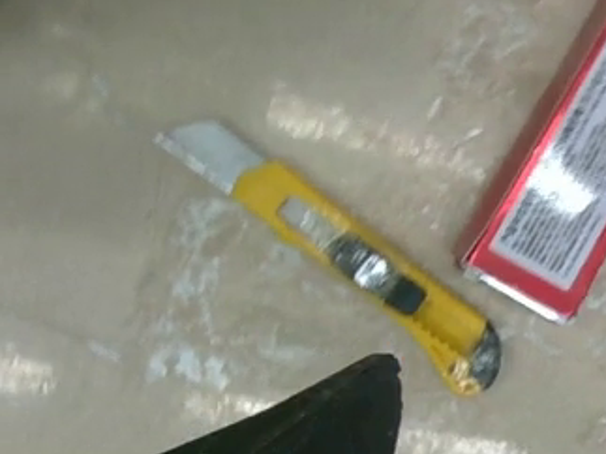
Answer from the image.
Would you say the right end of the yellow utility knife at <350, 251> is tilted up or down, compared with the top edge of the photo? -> Down.
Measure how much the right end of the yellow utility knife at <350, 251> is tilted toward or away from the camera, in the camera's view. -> 3 deg toward.
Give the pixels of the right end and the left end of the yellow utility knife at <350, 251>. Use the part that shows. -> <502, 369> and <177, 116>
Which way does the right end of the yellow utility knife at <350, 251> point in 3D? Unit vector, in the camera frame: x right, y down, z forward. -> (0.77, 0.63, -0.12)
